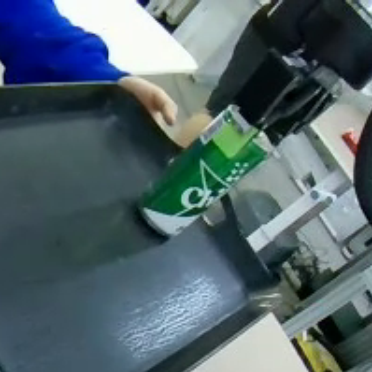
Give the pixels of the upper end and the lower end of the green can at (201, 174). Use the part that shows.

(251, 122) and (151, 226)

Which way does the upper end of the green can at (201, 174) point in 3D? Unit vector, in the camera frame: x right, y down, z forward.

(0.60, -0.62, -0.51)

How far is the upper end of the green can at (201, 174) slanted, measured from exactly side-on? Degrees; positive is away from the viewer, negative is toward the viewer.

-29

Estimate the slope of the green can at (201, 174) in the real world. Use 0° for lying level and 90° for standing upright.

85°

